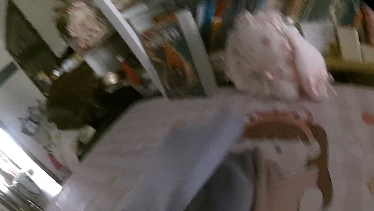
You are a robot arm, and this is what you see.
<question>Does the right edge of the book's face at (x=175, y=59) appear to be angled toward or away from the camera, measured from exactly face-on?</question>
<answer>Toward.</answer>
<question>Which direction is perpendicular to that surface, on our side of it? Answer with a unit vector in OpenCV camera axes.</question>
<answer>x=-0.69, y=0.40, z=-0.61</answer>
